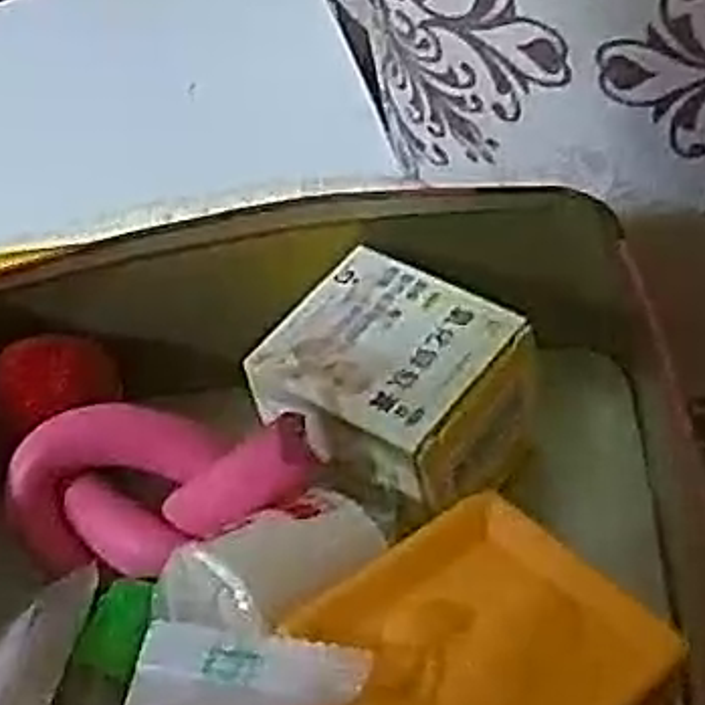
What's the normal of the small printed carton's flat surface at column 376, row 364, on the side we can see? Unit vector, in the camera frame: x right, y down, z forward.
x=-0.18, y=-0.65, z=-0.73
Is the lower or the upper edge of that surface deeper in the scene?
upper
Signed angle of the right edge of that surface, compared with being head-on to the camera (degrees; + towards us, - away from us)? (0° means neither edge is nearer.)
13
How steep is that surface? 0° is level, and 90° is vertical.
2 degrees
